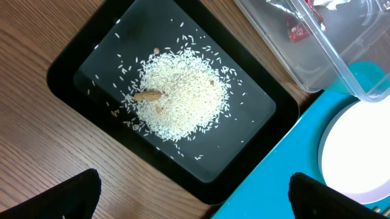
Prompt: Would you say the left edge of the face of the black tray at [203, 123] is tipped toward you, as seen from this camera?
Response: yes

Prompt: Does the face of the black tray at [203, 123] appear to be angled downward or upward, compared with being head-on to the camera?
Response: downward

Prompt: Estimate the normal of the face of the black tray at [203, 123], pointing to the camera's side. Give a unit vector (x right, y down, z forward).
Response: (0.15, 0.19, -0.97)

